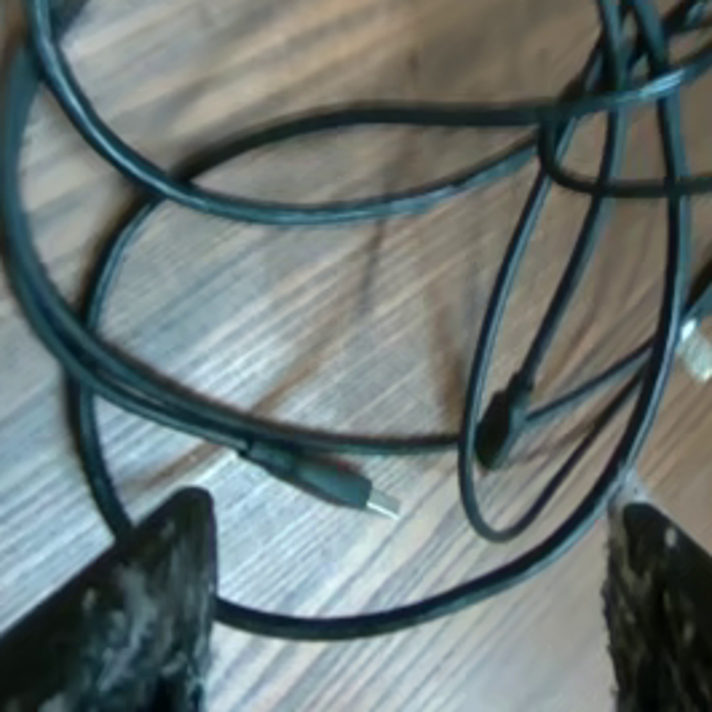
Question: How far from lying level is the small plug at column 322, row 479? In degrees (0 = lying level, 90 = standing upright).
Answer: 1°

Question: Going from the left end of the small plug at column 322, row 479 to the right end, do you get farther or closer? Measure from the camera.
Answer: farther

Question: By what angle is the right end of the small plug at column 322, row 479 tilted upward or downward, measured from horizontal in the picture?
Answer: downward by 22°

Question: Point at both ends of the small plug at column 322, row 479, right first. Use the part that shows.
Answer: column 400, row 510 and column 244, row 447

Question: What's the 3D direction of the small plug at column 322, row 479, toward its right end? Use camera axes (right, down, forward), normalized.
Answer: (0.71, 0.38, 0.60)

